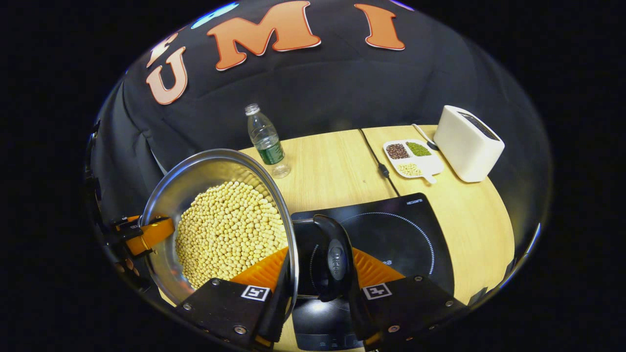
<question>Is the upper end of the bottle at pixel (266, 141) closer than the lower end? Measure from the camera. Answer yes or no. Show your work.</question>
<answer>Ends: upper (249, 104); lower (283, 177)
Axis, lower to upper (right, down, forward): (-0.25, -0.77, -0.58)
Result: Yes.</answer>
